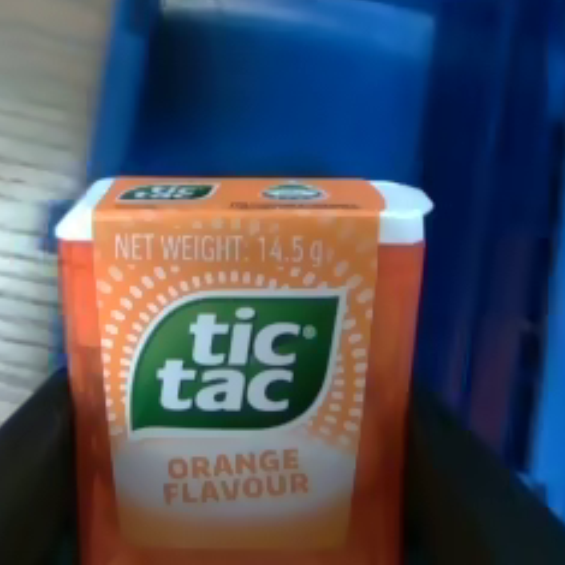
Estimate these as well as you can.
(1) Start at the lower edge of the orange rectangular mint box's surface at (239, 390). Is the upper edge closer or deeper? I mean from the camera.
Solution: closer
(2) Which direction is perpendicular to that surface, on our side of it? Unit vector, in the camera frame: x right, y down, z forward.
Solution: [0.03, 0.32, -0.95]
